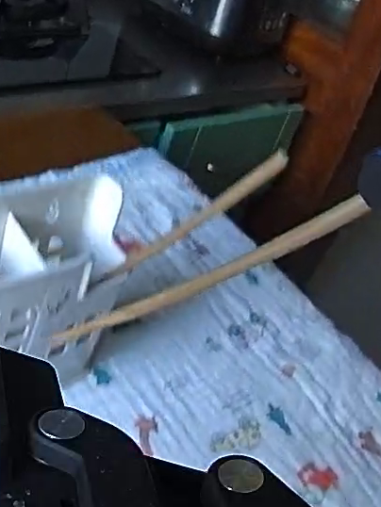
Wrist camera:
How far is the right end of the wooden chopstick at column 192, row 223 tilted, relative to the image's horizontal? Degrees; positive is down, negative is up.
-33

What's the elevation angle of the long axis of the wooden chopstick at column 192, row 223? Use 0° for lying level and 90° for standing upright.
62°

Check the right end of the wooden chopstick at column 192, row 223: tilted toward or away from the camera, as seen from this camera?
toward

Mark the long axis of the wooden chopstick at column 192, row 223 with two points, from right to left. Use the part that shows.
column 288, row 157 and column 94, row 285

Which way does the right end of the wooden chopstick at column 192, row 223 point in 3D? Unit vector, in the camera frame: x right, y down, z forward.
x=0.68, y=-0.39, z=-0.62

